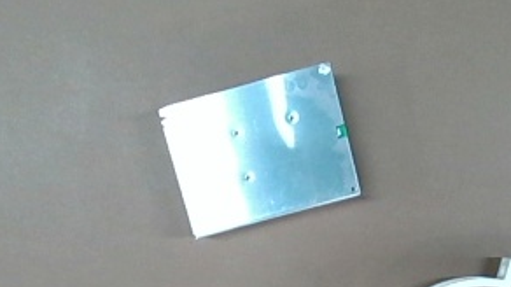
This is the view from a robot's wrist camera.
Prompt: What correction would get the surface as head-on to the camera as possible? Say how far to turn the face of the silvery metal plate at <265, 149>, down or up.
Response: Turn it down by 2 degrees.

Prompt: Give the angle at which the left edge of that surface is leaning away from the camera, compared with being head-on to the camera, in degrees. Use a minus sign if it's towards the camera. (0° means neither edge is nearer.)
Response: 1

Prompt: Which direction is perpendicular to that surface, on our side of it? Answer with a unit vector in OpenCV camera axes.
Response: x=-0.03, y=-0.05, z=-1.00

